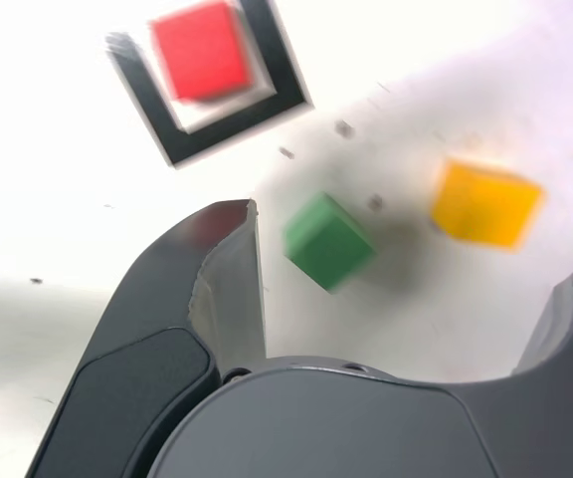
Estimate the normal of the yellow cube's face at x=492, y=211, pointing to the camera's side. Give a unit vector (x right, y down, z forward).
x=-0.05, y=0.39, z=-0.92
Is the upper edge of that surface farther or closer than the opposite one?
Closer.
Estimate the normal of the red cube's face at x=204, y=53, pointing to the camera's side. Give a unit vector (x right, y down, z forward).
x=0.03, y=0.41, z=-0.91
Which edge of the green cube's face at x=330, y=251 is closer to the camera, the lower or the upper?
Upper.
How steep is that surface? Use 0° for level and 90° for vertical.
3 degrees.
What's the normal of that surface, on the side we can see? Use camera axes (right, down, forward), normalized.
x=0.06, y=0.38, z=-0.92
